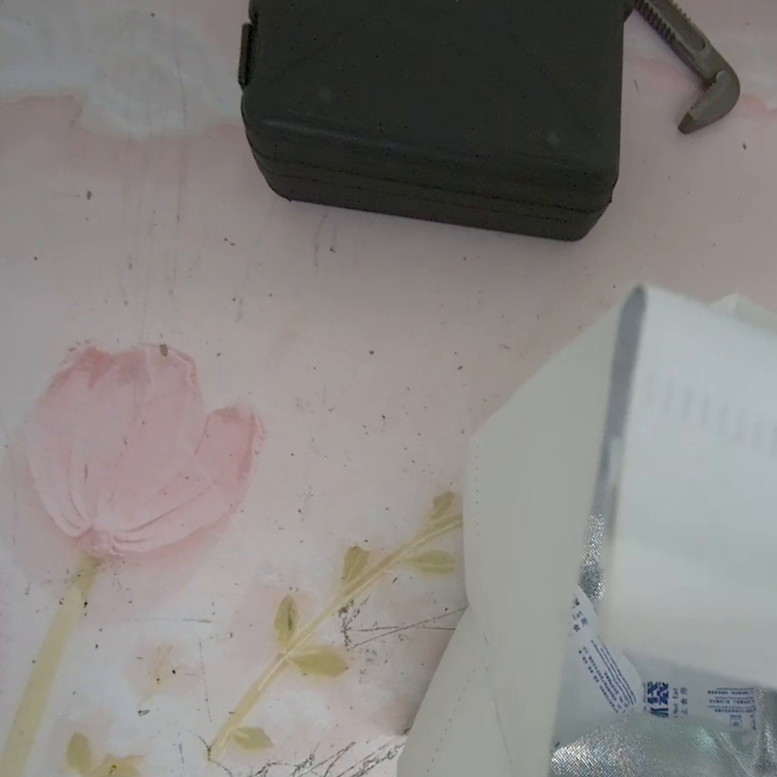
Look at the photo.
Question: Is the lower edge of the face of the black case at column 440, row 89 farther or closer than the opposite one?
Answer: closer

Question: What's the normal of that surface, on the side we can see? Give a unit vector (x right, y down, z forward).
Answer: (-0.04, -0.24, -0.97)

